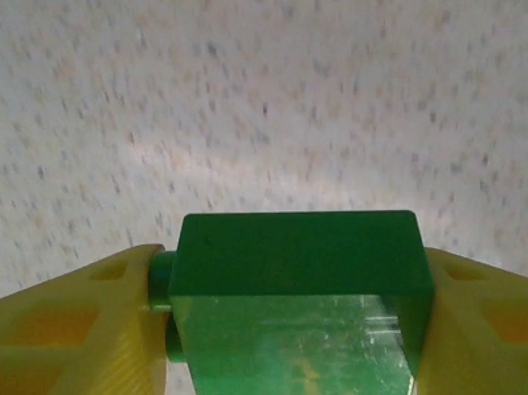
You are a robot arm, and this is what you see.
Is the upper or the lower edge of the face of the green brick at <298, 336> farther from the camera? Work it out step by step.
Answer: Normal (right, down, forward): x=-0.06, y=0.67, z=-0.74
Result: lower
